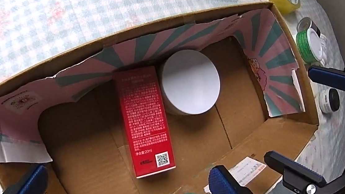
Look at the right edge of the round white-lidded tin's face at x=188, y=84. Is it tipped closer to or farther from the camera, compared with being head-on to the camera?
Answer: farther
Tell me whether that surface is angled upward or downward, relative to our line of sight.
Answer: up
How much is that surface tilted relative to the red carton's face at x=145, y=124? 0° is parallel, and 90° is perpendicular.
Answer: 2 degrees
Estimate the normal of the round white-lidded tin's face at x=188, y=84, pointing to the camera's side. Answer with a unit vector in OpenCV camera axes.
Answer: (0.36, -0.11, -0.93)
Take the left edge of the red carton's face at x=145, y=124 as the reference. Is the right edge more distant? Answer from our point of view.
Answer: yes
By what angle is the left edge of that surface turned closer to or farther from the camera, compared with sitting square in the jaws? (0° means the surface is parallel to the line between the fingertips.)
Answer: 7 degrees closer
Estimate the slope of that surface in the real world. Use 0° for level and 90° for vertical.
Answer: 1 degree
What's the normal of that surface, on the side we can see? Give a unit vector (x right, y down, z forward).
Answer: (0.36, -0.14, -0.92)
